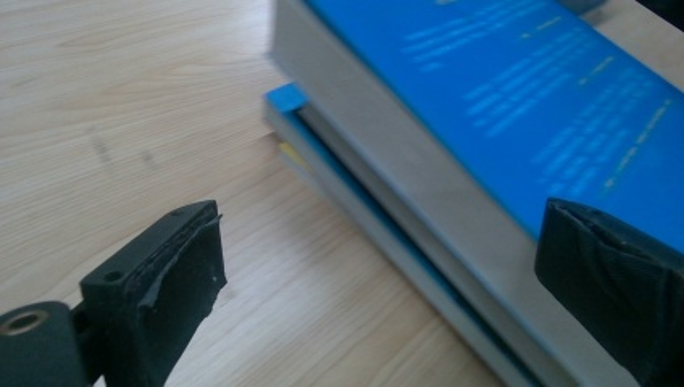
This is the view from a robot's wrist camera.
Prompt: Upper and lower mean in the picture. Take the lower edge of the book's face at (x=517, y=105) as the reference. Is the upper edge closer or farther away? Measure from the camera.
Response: Farther away

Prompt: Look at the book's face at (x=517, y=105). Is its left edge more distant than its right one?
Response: No

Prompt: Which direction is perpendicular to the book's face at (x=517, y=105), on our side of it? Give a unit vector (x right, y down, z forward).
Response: (0.22, -0.47, -0.86)

